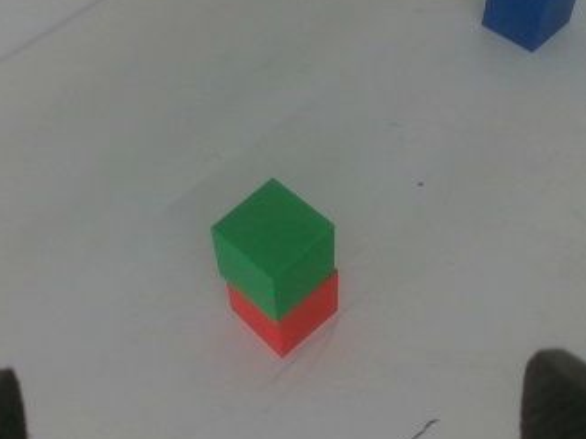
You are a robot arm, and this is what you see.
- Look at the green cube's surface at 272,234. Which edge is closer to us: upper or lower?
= lower
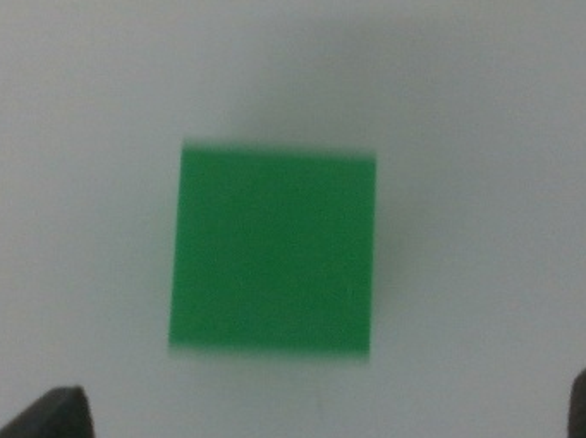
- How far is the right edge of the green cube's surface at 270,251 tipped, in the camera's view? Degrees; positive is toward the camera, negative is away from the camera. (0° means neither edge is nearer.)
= -2
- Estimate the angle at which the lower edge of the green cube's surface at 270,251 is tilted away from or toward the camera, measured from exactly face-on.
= 6° toward
